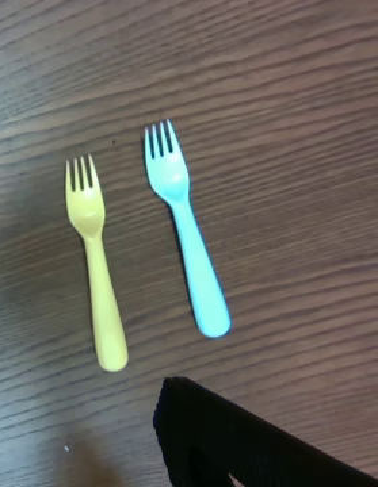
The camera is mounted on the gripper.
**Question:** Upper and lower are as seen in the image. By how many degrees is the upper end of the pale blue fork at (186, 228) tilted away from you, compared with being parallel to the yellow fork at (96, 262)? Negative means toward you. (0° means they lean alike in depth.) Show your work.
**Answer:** Ends: upper (153, 125); lower (221, 336)
Axis, lower to upper (right, down, forward): [-0.26, -0.93, -0.25]
Other ends: upper (76, 157); lower (116, 371)
Other axis, lower to upper: [-0.14, -0.97, -0.20]
Result: -3

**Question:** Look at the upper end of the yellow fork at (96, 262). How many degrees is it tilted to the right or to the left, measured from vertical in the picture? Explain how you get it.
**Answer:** Ends: upper (76, 157); lower (116, 371)
Result: 10 deg to the left

